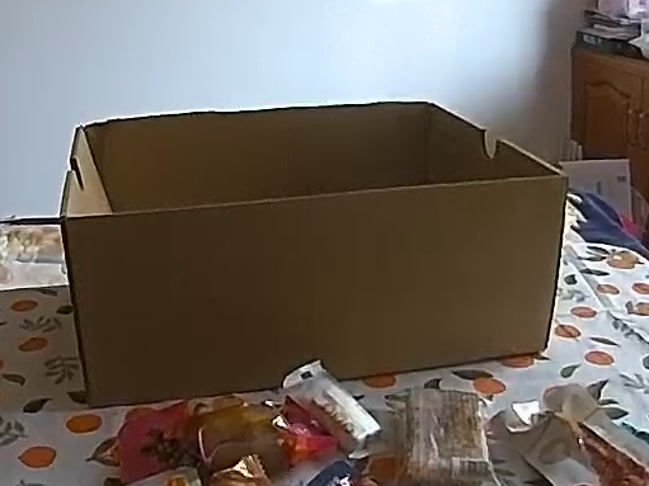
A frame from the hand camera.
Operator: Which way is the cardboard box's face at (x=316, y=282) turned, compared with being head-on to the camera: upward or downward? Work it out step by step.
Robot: Normal (right, down, forward): (0.26, 0.39, -0.88)
Result: Down.
